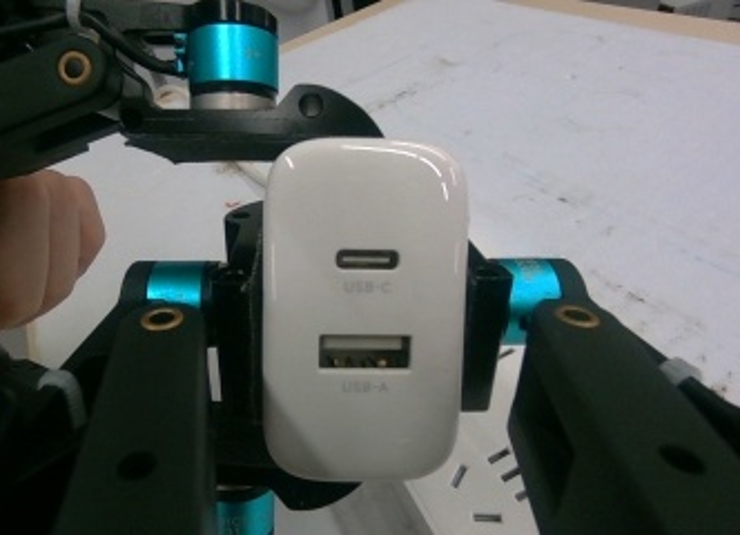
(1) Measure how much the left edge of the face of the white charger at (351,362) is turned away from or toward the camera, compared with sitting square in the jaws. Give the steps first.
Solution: Normal (right, down, forward): (0.21, 0.18, -0.96)
Line between the fingertips: (0.99, 0.01, 0.14)
Result: 4° toward.
